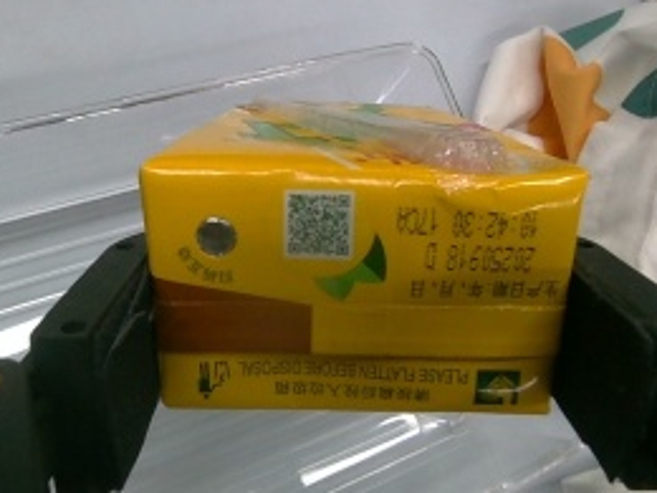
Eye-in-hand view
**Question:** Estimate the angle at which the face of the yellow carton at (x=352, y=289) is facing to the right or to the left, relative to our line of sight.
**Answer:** 4° to the right

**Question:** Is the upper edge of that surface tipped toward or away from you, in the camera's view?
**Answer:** toward me

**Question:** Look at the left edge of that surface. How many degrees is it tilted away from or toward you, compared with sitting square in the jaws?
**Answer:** 2° away from me

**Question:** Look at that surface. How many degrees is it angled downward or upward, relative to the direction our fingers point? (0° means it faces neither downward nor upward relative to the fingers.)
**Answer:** 1° downward

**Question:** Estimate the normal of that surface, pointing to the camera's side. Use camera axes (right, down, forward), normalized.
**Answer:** x=0.03, y=0.35, z=-0.94

